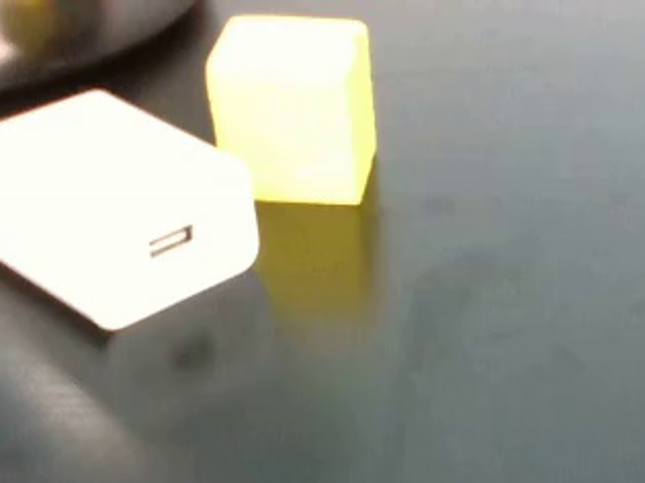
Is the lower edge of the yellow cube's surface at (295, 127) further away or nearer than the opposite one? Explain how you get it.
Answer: Normal (right, down, forward): (-0.25, 0.52, -0.82)
Result: Further away.
